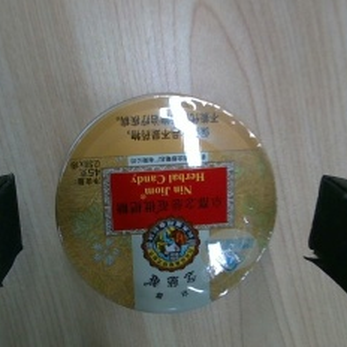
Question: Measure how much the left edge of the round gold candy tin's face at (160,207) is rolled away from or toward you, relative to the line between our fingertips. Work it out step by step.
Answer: Normal (right, down, forward): x=0.19, y=0.15, z=-0.97
Line between the fingertips: x=0.99, y=0.00, z=0.12
Result: toward me by 4°

